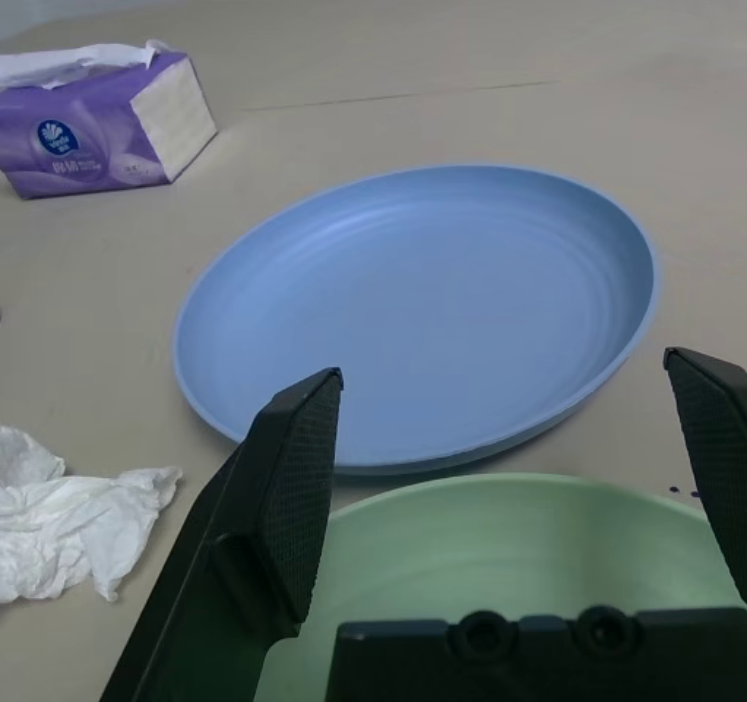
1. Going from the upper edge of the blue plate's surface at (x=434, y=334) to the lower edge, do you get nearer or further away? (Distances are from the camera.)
Nearer
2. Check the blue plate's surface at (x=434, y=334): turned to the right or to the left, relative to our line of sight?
To the left
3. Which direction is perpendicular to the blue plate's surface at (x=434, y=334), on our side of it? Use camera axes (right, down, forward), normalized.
x=-0.22, y=-0.71, z=-0.67
